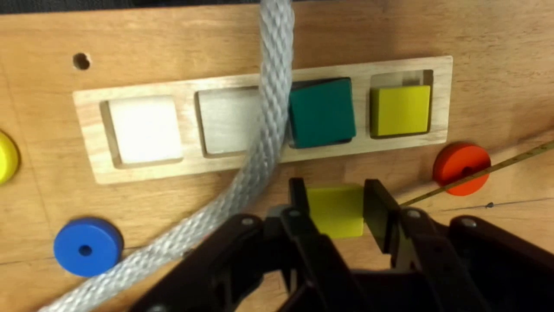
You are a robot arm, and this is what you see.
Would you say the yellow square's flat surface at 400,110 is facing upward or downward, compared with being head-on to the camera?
down
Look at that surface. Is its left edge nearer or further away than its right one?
nearer
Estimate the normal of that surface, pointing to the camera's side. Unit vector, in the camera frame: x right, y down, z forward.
(0.13, 0.29, -0.95)
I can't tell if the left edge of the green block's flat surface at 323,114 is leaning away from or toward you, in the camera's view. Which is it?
toward
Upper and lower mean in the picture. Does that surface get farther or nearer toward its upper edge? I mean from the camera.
nearer
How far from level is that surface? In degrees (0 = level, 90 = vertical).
1°
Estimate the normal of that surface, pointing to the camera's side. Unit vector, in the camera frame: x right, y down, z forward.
(0.12, 0.28, -0.95)
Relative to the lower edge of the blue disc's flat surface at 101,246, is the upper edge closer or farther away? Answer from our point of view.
closer
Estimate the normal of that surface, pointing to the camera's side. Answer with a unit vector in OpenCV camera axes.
(0.13, 0.21, -0.97)
